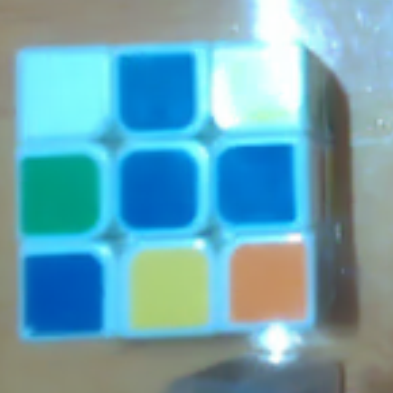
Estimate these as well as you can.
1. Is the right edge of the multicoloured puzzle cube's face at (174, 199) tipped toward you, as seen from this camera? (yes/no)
yes
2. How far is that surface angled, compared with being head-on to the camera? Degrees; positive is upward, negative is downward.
1
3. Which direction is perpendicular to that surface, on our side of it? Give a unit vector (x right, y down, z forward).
x=-0.19, y=-0.01, z=-0.98
